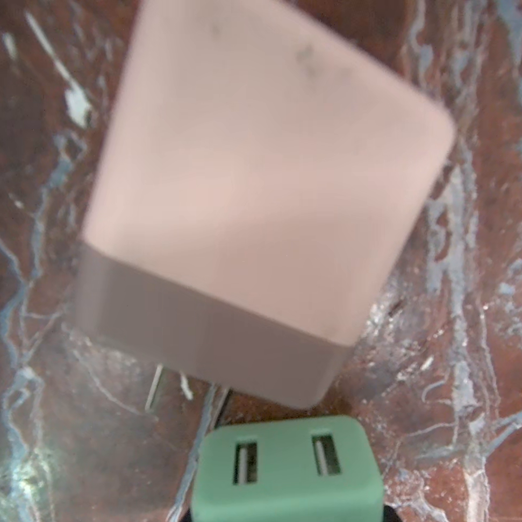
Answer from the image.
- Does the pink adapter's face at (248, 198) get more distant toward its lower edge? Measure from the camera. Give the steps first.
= Normal (right, down, forward): x=0.04, y=0.29, z=-0.96
Result: yes
